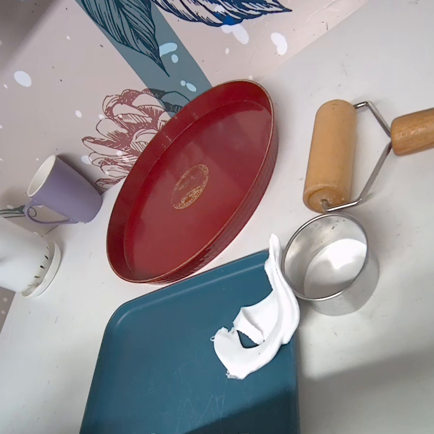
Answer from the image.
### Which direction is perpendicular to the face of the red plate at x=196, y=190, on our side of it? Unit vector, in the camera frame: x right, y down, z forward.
(-0.61, -0.53, -0.58)

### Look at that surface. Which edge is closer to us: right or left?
Right

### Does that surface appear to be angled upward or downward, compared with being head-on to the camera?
Up

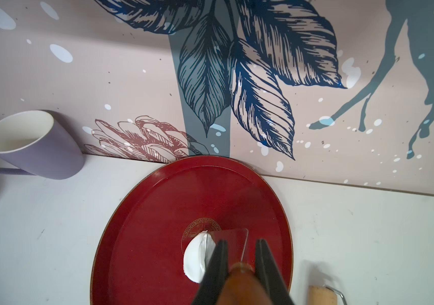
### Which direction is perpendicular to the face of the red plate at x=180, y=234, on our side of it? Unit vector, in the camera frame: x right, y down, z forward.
(-0.02, -0.58, -0.81)

